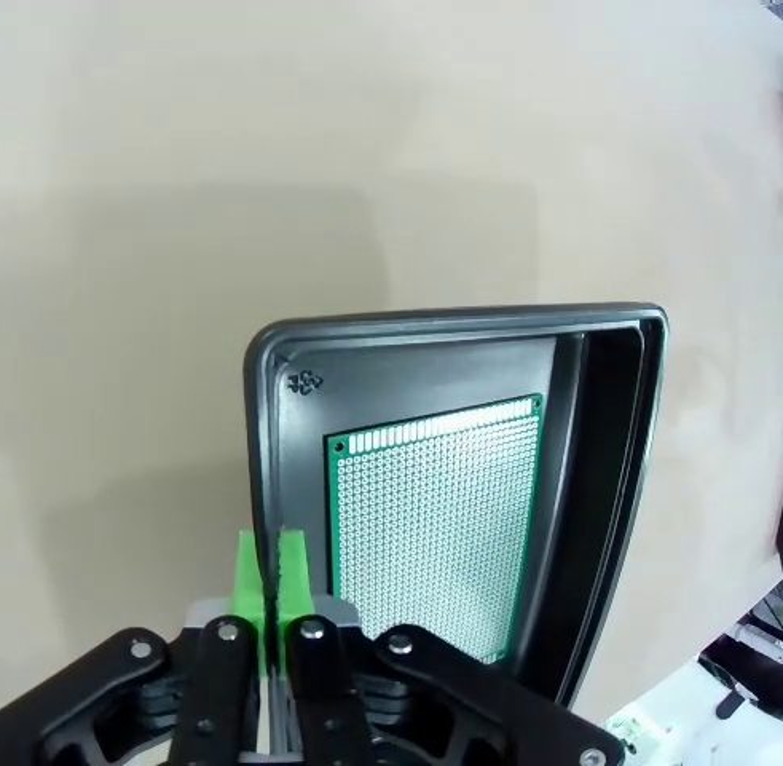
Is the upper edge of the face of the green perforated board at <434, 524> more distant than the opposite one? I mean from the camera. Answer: no
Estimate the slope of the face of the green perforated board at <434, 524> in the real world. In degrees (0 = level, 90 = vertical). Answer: 4°
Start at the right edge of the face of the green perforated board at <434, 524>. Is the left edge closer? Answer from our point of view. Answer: yes
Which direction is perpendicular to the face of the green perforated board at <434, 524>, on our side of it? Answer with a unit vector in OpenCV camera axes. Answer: x=0.45, y=0.25, z=-0.86
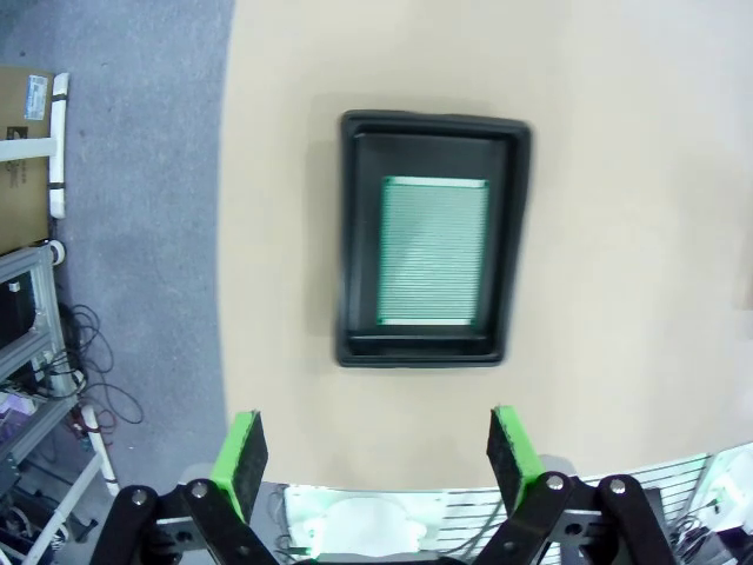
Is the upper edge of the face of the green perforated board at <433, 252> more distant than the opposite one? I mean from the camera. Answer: no
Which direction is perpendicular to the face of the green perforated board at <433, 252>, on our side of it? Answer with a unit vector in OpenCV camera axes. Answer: x=0.01, y=0.31, z=-0.95
